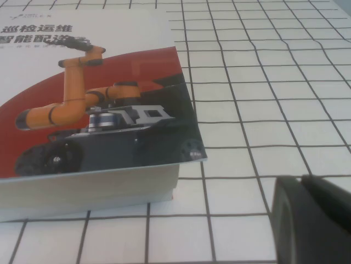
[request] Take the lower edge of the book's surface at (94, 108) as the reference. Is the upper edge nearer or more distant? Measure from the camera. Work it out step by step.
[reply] Normal (right, down, forward): [0.02, -0.77, -0.64]
Result: More distant.
